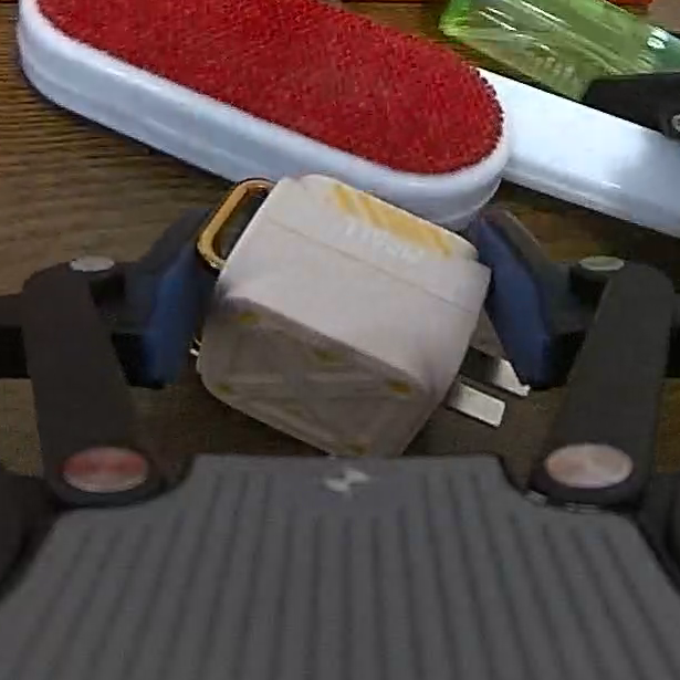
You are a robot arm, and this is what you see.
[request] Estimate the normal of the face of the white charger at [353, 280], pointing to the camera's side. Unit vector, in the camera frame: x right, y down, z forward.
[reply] (0.26, -0.44, -0.86)
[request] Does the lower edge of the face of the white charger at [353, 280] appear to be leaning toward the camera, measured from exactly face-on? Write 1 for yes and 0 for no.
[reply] 1
